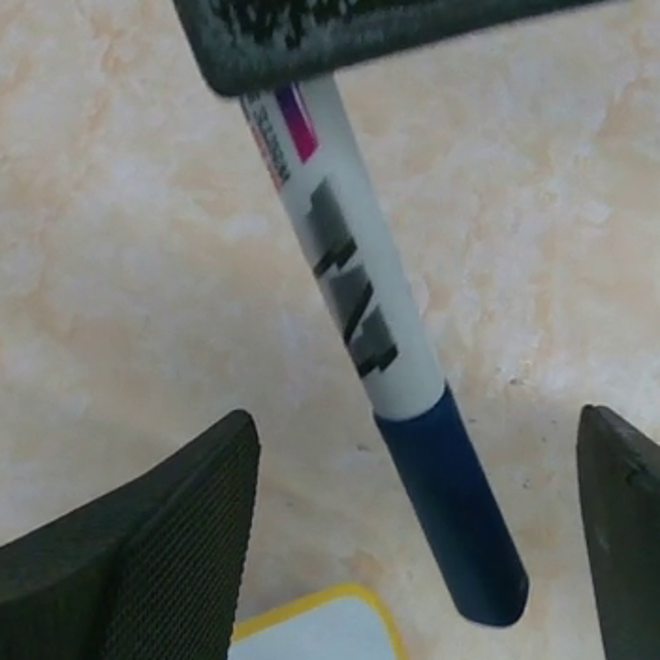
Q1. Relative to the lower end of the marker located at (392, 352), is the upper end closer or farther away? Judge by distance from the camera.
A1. Closer.

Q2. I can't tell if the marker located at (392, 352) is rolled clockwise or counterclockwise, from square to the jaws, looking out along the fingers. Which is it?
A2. Counterclockwise.

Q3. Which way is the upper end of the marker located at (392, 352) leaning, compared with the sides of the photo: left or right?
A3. Left.

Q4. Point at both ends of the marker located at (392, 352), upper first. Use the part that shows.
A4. (278, 84) and (508, 625)

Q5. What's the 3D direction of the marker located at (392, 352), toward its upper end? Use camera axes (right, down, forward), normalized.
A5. (-0.38, -0.83, -0.42)

